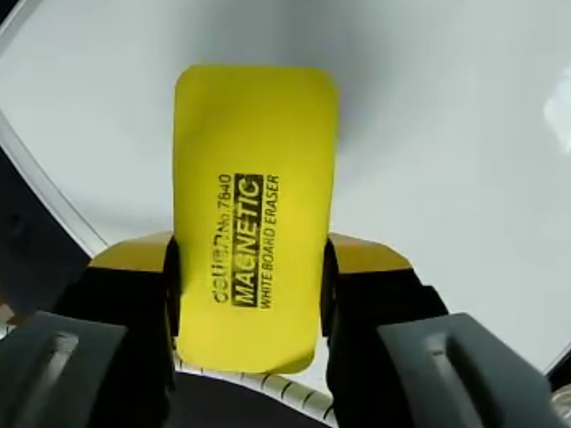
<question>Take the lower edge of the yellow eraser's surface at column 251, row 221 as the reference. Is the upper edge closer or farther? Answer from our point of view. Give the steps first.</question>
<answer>Normal (right, down, forward): x=0.06, y=0.30, z=-0.95
Result: closer</answer>
